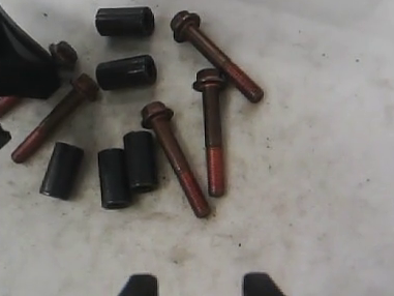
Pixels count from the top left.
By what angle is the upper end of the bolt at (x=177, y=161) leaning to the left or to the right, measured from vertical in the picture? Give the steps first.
Ends: upper (x=150, y=104); lower (x=205, y=217)
Result: Left by 26 deg
